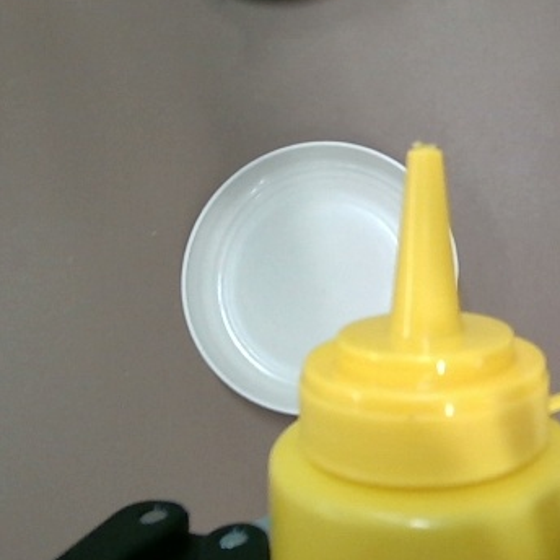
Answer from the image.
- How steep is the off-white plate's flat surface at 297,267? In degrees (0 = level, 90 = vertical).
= 1 deg.
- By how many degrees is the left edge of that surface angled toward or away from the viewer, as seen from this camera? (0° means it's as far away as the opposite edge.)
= Away by 16 deg.
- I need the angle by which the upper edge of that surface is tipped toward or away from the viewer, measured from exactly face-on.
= Away by 8 deg.
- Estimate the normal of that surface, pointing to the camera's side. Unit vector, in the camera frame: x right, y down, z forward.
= (-0.30, -0.11, -0.95)
